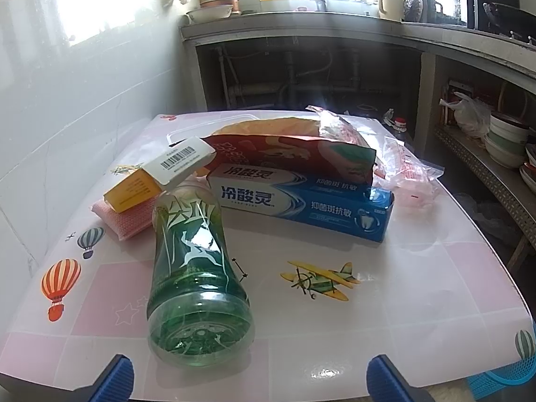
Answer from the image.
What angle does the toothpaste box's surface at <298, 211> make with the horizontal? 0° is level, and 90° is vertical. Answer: 87 degrees.
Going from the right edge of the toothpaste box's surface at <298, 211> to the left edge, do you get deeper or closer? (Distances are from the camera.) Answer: Deeper.
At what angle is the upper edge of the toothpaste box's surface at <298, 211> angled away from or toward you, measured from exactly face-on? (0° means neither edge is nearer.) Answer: Toward by 34 degrees.
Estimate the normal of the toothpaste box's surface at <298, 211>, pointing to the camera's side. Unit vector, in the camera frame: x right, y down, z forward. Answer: (-0.39, 0.51, -0.76)
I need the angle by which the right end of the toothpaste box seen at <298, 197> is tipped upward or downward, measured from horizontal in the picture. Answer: Down by 12 degrees.
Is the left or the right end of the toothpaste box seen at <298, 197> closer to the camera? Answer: Right.
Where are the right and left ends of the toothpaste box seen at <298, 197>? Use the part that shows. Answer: <389, 220> and <206, 181>
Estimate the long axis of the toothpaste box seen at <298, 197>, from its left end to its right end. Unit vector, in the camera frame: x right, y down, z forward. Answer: (0.92, 0.18, -0.36)
